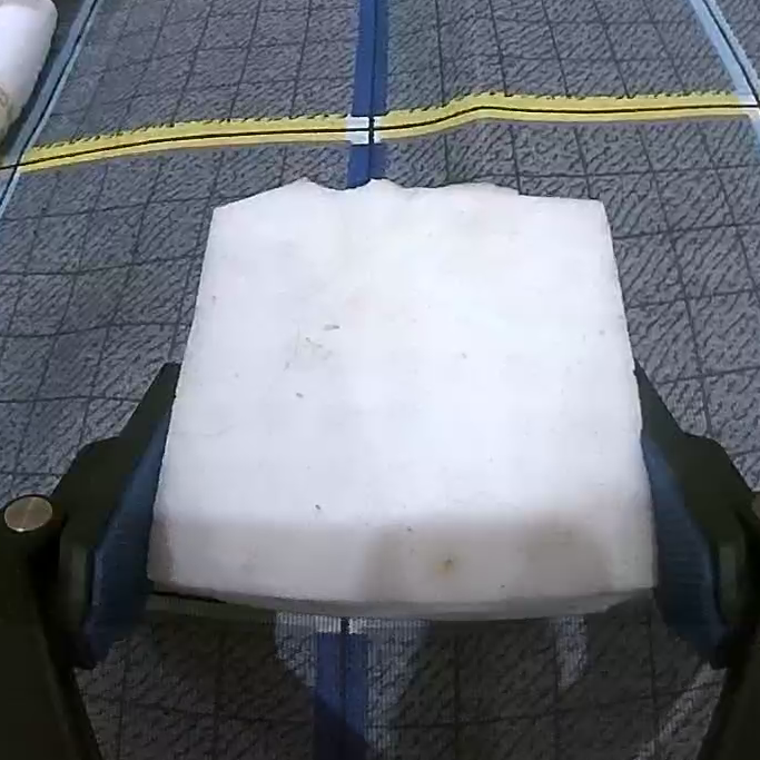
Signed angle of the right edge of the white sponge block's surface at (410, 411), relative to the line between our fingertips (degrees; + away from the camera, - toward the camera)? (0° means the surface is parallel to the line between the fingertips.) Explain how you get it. Normal (right, down, forward): (0.00, -0.39, -0.92)
Line between the fingertips: (1.00, 0.01, -0.02)
Result: 1
